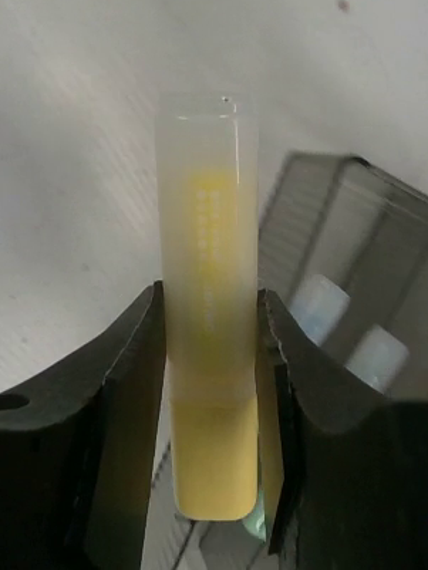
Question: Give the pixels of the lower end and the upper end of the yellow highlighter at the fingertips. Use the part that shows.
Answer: <223, 520> and <198, 94>

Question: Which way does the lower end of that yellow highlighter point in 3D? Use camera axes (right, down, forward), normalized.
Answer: [0.06, 0.99, 0.15]

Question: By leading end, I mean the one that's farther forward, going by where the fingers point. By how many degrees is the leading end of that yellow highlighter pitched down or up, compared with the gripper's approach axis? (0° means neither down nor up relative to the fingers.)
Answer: up by 43 degrees

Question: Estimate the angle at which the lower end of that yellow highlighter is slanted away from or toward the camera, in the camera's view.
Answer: away by 11 degrees

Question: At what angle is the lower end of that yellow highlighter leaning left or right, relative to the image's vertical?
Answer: right by 3 degrees

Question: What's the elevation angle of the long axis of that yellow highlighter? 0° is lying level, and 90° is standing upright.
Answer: 9 degrees

